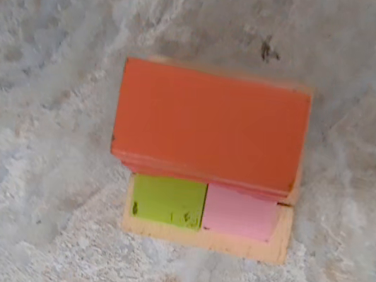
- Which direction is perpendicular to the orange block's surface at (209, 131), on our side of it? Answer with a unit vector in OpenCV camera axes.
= x=-0.05, y=-0.15, z=-0.99
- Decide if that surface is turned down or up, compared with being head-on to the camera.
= up
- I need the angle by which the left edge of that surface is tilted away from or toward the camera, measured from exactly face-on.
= 0 deg
